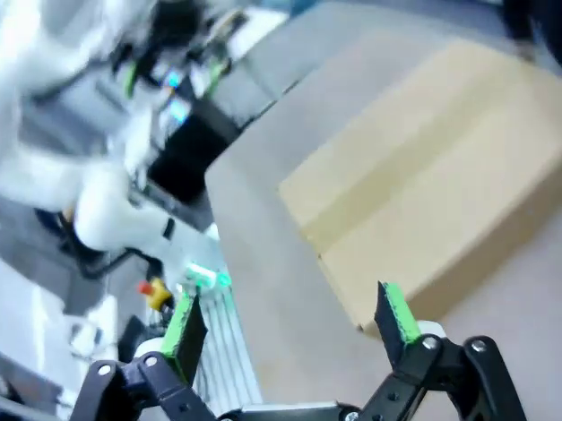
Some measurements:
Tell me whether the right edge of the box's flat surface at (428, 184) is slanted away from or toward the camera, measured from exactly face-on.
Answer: Toward the camera.
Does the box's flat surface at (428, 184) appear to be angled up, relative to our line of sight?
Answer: Yes.
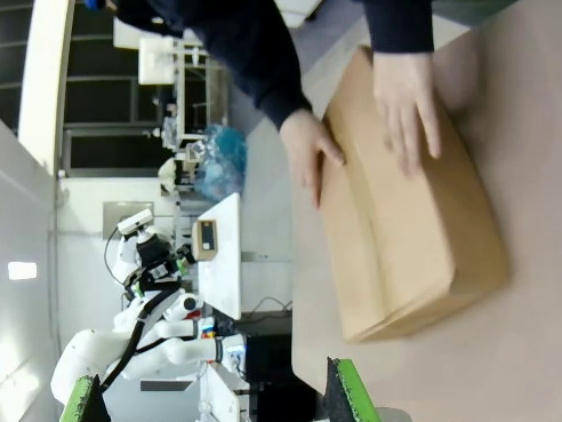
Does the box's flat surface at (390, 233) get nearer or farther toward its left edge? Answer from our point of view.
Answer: Farther.
